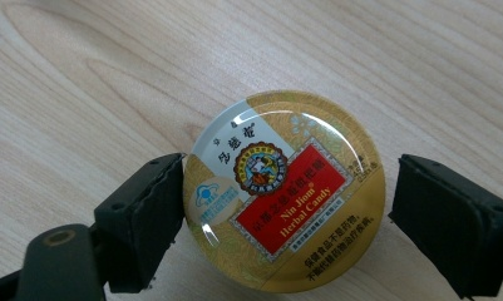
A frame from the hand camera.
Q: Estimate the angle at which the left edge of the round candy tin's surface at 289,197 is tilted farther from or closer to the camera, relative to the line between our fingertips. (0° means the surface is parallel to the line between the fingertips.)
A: 0 degrees
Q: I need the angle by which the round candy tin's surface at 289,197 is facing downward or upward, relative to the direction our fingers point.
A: 17 degrees up
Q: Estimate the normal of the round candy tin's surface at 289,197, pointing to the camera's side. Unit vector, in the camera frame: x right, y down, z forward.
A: x=-0.05, y=0.01, z=-1.00
